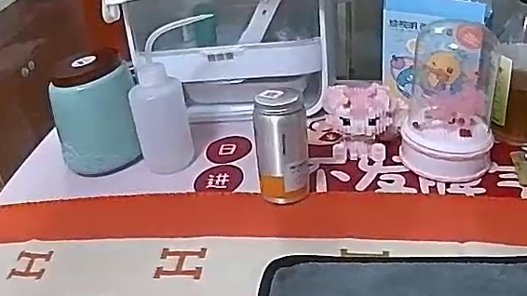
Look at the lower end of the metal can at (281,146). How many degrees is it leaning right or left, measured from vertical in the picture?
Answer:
6° right
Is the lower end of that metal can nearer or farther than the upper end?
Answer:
farther
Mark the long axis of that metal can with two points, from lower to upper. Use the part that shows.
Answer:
(288,203) and (275,88)
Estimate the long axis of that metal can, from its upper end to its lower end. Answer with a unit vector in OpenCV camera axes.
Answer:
[0.12, 0.91, 0.40]
